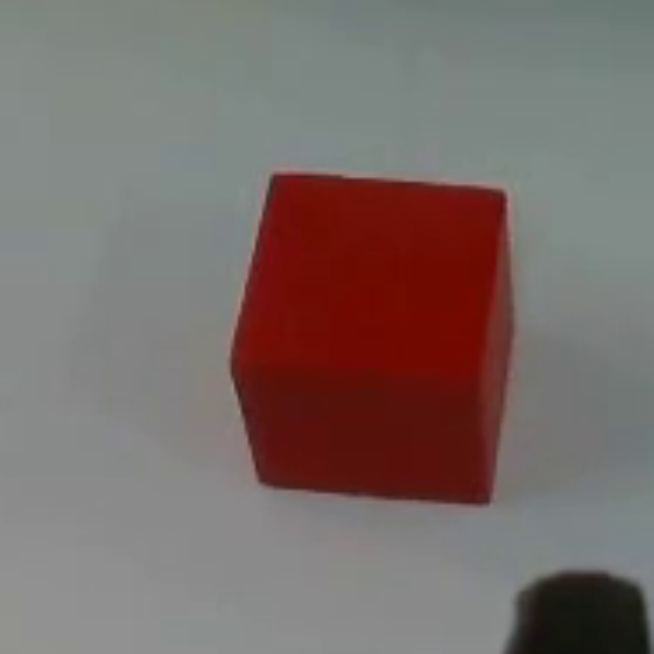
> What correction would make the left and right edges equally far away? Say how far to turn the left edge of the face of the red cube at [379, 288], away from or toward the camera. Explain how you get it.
Normal (right, down, forward): (-0.09, -0.55, -0.83)
Result: Turn it toward the camera by 5°
